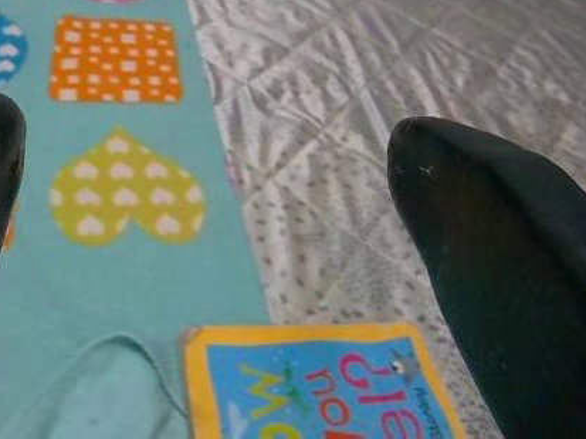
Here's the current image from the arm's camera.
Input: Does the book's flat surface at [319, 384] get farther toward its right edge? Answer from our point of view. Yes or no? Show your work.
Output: Normal (right, down, forward): (0.36, -0.60, -0.71)
Result: Yes
